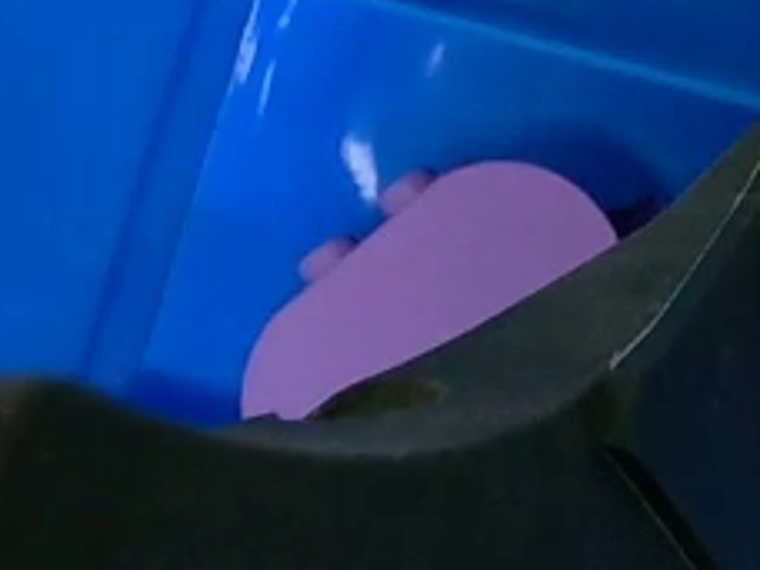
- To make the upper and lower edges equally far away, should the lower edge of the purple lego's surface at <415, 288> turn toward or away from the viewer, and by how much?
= Turn it 6° toward the viewer.
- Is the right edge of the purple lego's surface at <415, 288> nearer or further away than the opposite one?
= Nearer.
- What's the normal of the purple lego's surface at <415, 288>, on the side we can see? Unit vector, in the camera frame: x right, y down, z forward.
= x=-0.44, y=0.10, z=-0.89
